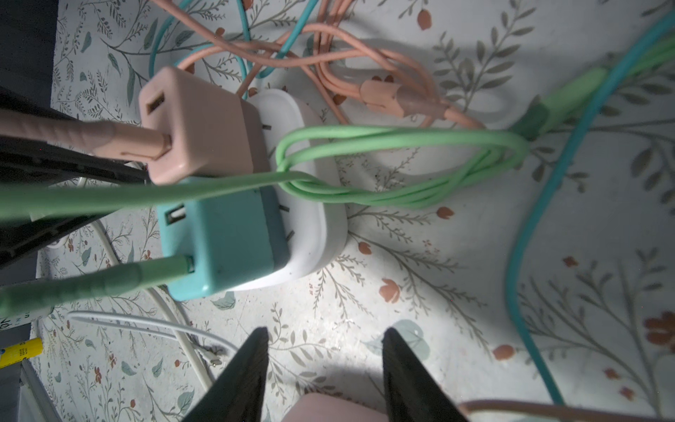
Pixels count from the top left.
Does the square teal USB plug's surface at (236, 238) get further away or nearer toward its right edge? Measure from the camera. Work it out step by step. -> Normal (right, down, forward): [0.87, -0.26, -0.41]
Result: Further away
